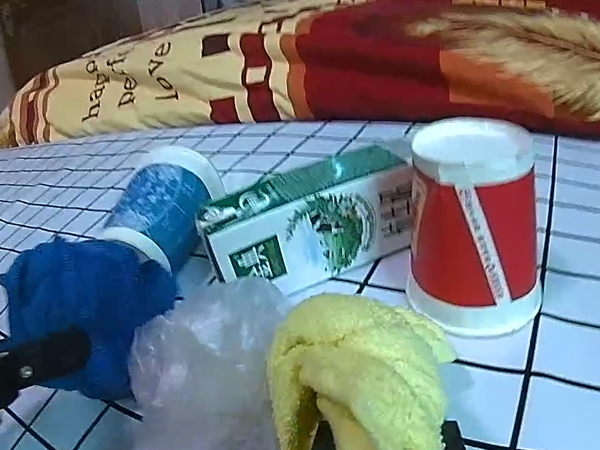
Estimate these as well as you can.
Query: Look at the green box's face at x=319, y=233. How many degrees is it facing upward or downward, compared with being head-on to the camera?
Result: 27° downward
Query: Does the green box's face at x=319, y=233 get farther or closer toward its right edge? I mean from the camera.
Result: farther
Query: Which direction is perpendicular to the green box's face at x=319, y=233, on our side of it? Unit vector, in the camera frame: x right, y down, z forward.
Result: (0.33, 0.41, -0.85)
